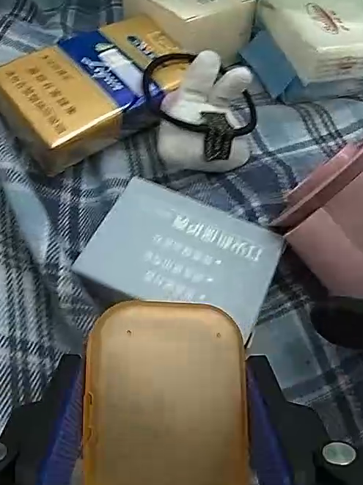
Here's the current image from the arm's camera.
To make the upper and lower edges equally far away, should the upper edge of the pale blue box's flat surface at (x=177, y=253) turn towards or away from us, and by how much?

Turn it towards us by 32 degrees

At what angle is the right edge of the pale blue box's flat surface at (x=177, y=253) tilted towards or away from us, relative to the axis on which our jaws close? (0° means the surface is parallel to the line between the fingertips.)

Away from us by 2 degrees

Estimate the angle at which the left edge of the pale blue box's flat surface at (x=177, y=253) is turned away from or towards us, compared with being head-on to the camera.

Towards us by 5 degrees

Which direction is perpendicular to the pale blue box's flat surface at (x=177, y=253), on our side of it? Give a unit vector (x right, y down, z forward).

[0.09, -0.55, -0.83]

